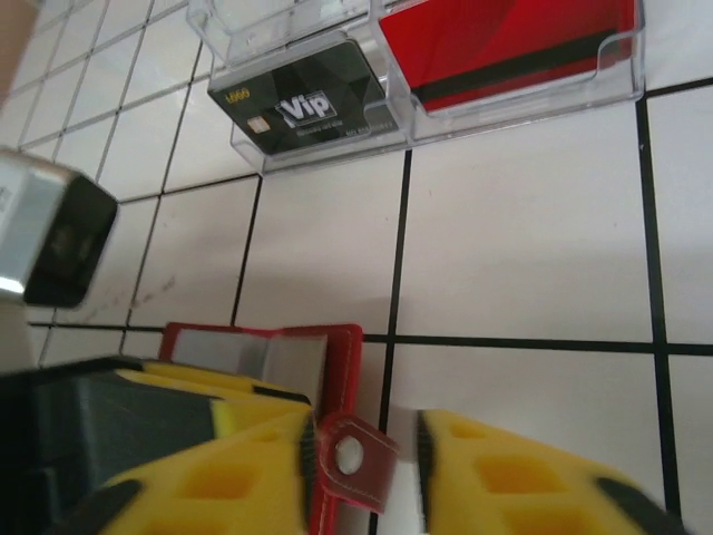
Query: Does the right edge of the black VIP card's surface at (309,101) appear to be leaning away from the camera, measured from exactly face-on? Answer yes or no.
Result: No
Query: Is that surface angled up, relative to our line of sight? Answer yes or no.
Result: No
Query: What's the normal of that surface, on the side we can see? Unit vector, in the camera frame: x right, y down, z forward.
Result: [-0.20, 0.86, -0.46]
